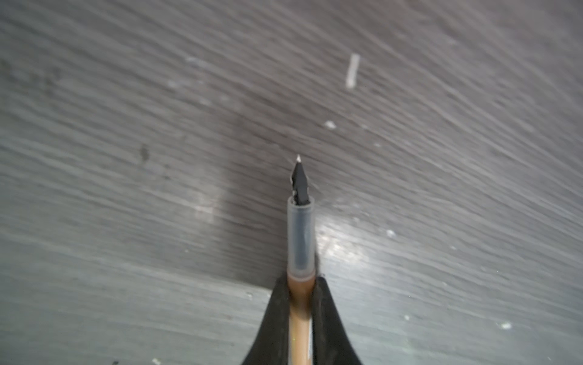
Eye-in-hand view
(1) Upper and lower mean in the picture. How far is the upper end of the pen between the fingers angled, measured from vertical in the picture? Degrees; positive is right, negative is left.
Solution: -1
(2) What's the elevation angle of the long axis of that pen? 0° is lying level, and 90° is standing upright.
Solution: 7 degrees
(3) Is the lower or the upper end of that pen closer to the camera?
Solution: the upper end
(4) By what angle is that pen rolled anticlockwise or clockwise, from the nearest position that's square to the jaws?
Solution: anticlockwise by 1 degree
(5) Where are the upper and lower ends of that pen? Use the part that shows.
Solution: (299, 154) and (302, 364)
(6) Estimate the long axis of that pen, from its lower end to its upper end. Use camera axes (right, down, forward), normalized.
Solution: (-0.02, -0.96, -0.27)
